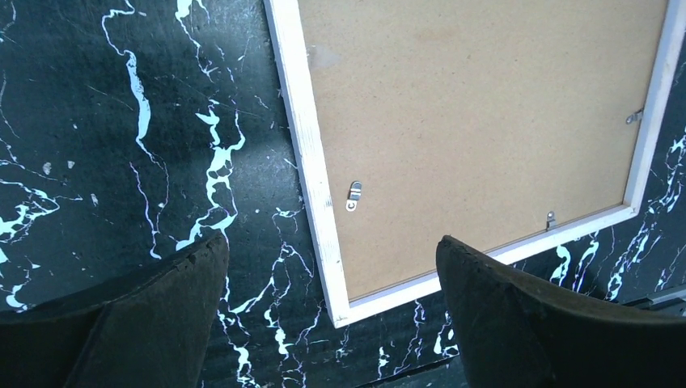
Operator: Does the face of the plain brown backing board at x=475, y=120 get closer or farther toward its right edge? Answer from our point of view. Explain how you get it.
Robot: Normal (right, down, forward): [0.33, 0.35, -0.88]
Result: farther
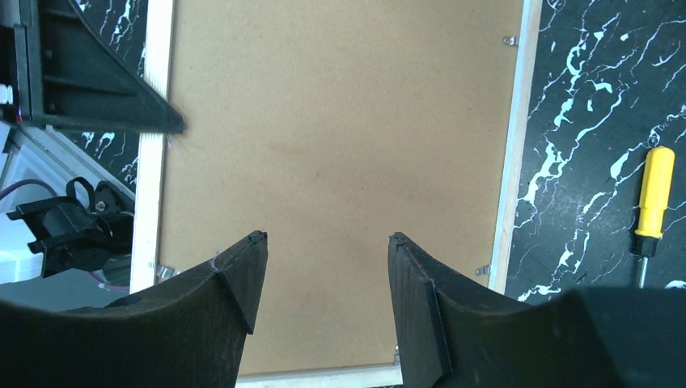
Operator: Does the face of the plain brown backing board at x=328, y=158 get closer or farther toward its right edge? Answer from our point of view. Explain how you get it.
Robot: Normal (right, down, forward): [0.33, 0.05, -0.94]
Result: farther
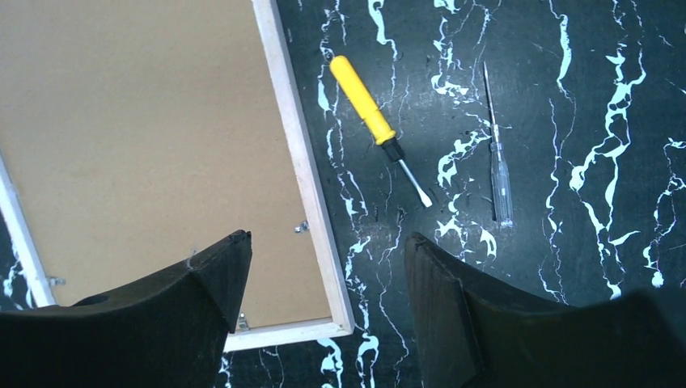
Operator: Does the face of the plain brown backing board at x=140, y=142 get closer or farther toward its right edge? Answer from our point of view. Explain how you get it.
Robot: Normal (right, down, forward): [-0.16, 0.15, -0.98]
Result: closer
